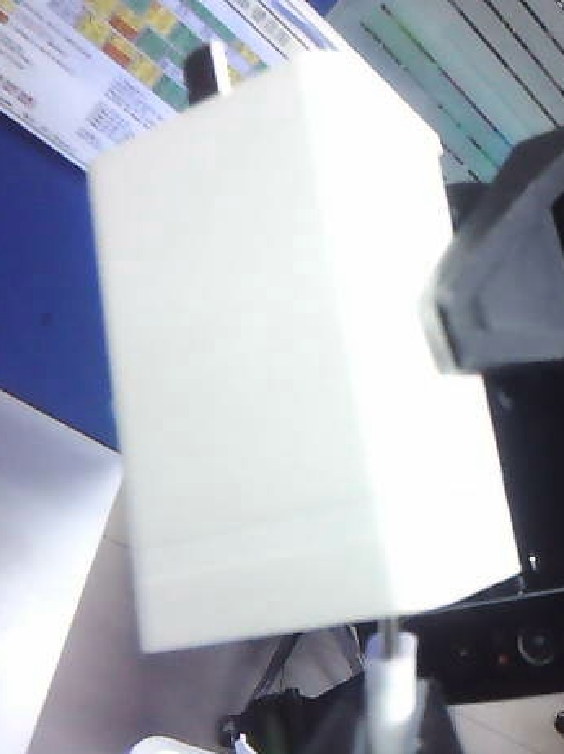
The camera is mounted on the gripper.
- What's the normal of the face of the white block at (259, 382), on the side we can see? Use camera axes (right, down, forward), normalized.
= x=-0.57, y=-0.11, z=-0.82
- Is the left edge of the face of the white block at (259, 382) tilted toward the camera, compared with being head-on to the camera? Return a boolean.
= false
